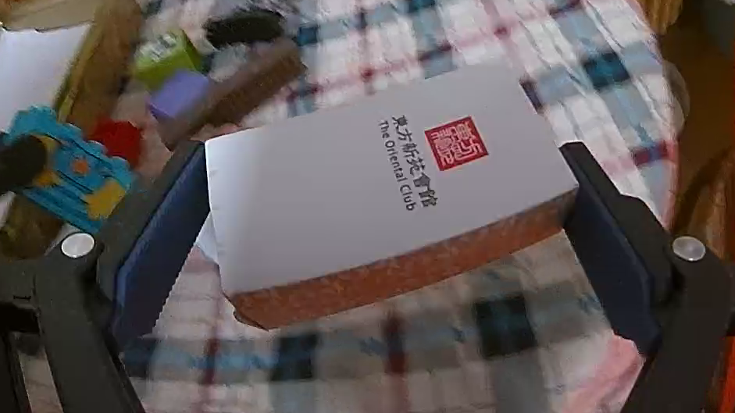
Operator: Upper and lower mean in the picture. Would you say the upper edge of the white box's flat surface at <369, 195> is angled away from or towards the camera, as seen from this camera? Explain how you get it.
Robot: Normal (right, down, forward): [-0.11, -0.38, -0.92]
Result: Away from the camera.
